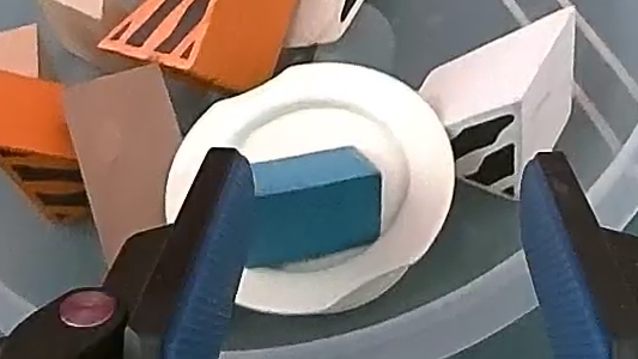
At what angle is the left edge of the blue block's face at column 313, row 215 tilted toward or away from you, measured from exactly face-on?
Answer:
7 deg toward me
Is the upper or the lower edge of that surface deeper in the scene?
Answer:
the lower edge
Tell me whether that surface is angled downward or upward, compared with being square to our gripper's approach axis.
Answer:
downward
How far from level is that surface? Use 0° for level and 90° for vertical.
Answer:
78 deg
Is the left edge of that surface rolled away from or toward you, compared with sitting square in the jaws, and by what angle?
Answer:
9 deg toward me
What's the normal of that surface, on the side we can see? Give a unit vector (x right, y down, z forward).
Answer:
(0.09, 0.67, -0.73)
